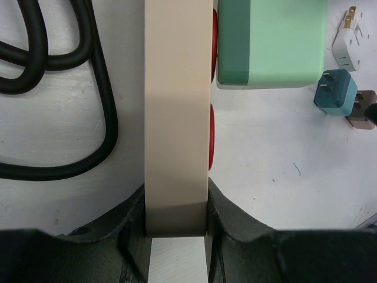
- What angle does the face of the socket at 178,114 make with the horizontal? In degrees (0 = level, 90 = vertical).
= 32 degrees.
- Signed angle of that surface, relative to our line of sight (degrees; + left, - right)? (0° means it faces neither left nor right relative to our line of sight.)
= 0
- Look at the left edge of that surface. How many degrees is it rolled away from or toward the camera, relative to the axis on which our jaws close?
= 3 degrees toward.
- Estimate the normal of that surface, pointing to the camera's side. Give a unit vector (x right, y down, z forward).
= [0.05, 0.15, -0.99]
